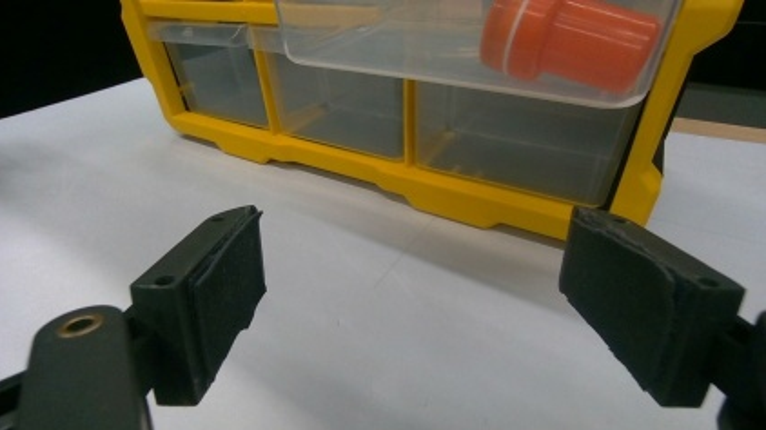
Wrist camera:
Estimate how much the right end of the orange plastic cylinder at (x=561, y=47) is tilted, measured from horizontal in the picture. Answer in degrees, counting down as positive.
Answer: 6
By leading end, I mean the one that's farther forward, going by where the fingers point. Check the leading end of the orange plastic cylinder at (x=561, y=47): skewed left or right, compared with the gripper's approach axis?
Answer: left
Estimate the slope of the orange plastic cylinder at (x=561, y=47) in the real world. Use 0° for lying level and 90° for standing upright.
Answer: 3°
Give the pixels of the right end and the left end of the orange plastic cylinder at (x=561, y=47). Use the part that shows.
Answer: (x=651, y=57) and (x=482, y=39)
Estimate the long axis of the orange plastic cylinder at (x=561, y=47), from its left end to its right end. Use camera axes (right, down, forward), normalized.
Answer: (0.90, 0.26, -0.35)
